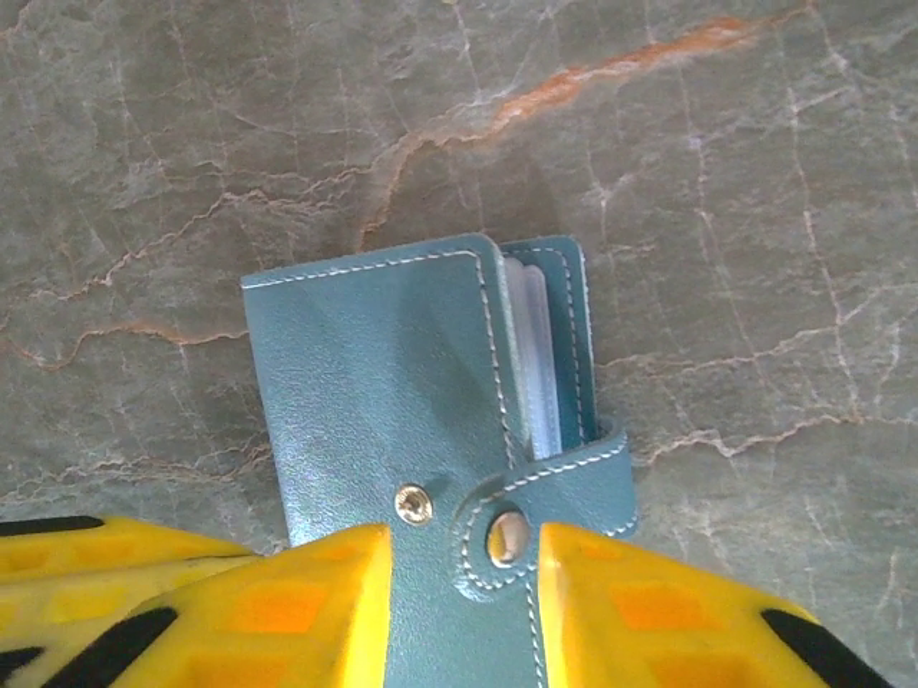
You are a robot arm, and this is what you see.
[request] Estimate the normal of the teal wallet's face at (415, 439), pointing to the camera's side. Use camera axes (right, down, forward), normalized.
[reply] (-0.42, 0.18, -0.89)
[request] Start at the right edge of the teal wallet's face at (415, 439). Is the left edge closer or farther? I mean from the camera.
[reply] Farther
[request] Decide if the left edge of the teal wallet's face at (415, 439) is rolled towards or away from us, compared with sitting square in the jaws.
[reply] Away
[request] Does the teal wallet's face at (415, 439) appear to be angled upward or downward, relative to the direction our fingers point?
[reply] Up
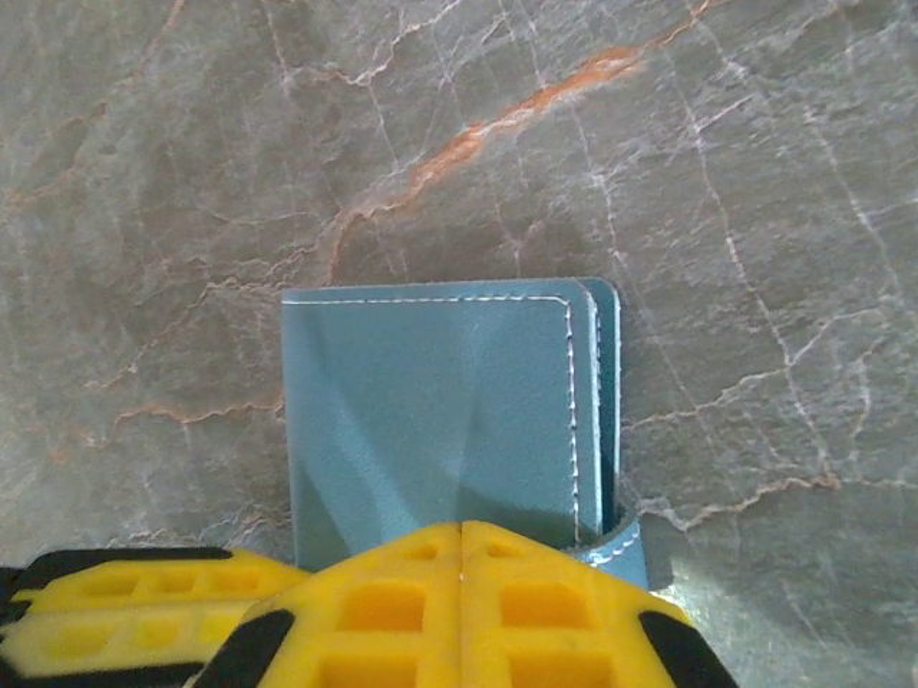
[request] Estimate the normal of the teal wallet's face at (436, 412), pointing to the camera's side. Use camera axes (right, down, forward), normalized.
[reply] (-0.53, 0.10, -0.84)
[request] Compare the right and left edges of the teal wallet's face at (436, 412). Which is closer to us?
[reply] Right
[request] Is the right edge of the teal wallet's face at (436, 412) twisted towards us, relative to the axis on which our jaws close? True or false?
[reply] True
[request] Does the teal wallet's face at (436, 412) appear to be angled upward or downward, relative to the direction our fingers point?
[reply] Up
